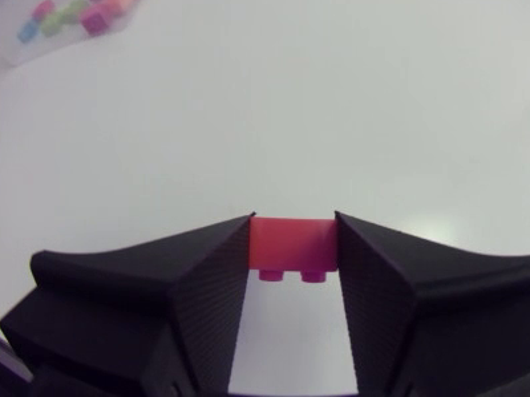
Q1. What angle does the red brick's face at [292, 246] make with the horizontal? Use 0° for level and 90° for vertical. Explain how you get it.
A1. Normal (right, down, forward): x=-0.11, y=-0.14, z=-0.98
Up: x=-0.10, y=-0.32, z=-0.94
Result: 11 degrees

